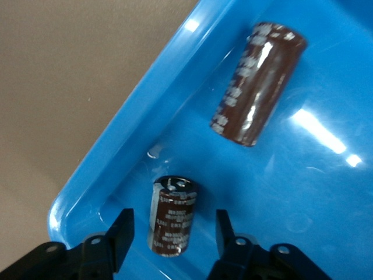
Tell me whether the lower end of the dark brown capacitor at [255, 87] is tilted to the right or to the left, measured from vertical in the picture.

to the left

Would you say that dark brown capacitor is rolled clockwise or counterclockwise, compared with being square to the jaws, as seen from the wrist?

clockwise

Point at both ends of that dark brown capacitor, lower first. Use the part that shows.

[231, 140] and [283, 25]

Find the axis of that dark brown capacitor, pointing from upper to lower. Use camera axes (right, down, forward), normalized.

[-0.36, 0.89, 0.27]

